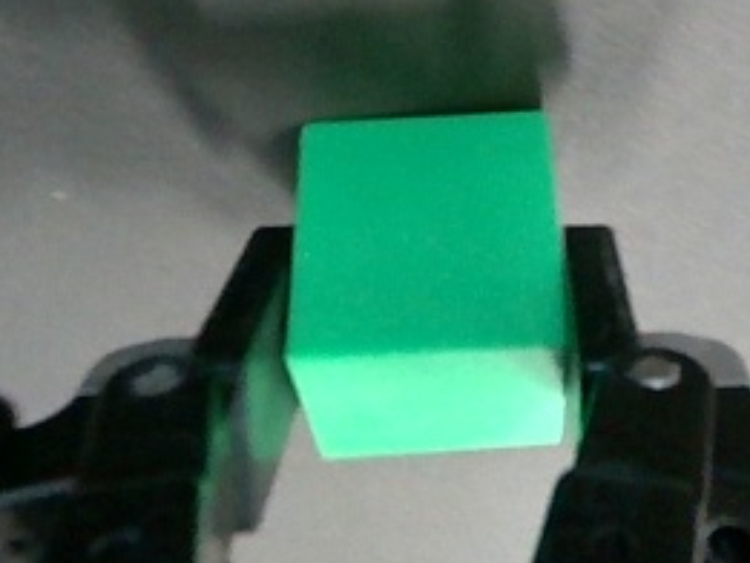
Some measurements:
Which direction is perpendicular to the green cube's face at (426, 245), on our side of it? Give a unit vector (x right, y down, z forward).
x=-0.10, y=-0.44, z=-0.89
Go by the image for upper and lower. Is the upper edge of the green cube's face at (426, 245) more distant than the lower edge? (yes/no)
yes
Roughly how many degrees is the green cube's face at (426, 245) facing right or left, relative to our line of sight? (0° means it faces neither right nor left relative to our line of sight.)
4° left
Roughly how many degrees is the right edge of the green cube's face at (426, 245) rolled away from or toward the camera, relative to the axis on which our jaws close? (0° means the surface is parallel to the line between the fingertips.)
1° away from the camera
